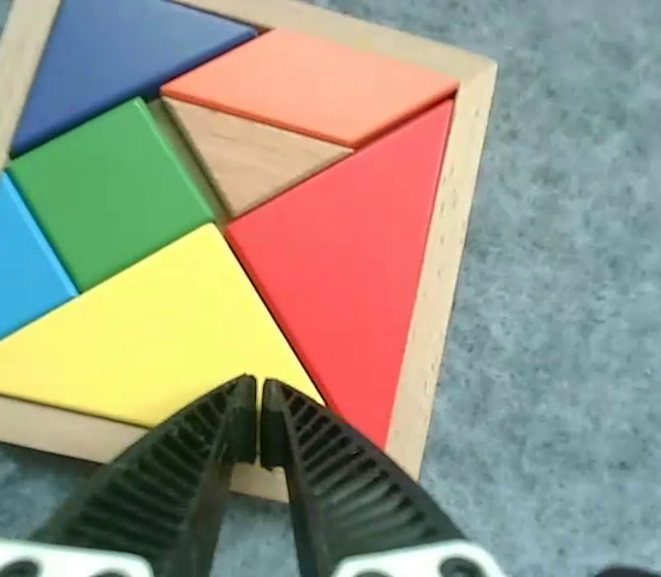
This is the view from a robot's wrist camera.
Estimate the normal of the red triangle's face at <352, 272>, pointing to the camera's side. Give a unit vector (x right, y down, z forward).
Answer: (0.20, -0.11, -0.97)
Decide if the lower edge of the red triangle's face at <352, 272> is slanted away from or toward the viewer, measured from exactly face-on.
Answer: Toward
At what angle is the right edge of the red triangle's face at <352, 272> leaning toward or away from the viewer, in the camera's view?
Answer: Away by 14°
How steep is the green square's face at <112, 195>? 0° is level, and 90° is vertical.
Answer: 1°
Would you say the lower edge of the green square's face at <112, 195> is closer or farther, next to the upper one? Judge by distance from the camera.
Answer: Closer
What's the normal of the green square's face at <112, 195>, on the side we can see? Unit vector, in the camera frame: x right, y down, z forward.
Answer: (0.18, -0.12, -0.98)
